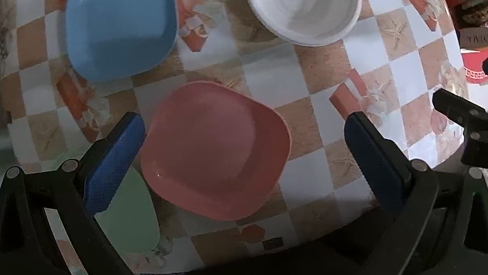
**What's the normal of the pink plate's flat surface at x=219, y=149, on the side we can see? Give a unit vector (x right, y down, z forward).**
[0.08, 0.20, -0.98]

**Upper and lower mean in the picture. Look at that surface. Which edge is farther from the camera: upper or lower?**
The lower edge

